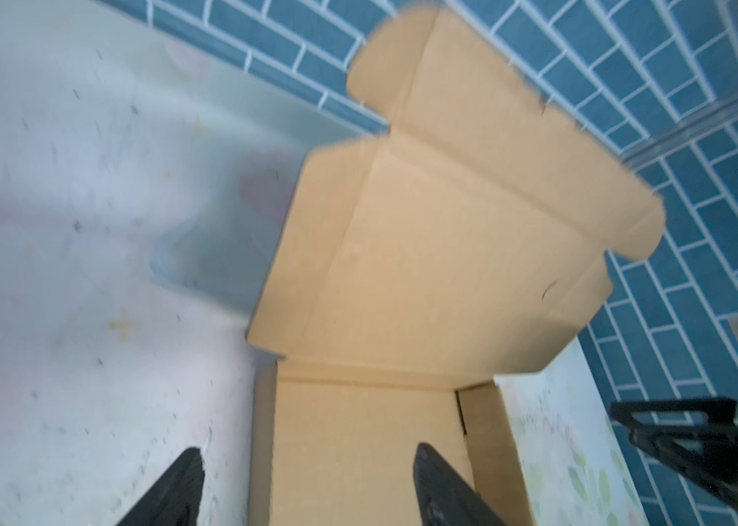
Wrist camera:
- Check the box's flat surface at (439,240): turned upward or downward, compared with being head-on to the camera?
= down
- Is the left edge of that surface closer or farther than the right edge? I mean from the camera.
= closer
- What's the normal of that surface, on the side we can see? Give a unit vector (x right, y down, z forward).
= x=0.45, y=0.49, z=-0.74
